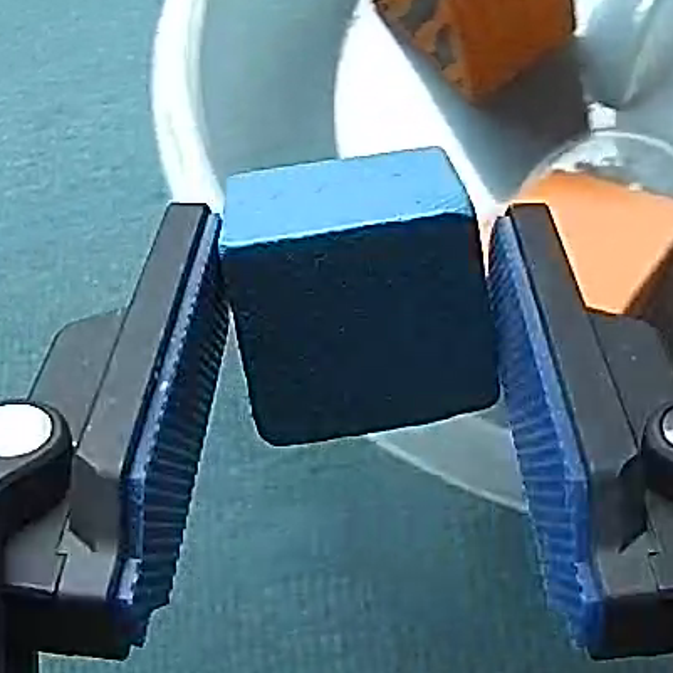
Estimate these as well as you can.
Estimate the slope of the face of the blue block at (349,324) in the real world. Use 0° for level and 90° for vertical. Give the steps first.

Normal (right, down, forward): [0.09, 0.53, -0.84]
Up: [-0.23, -0.41, -0.88]
Result: 60°

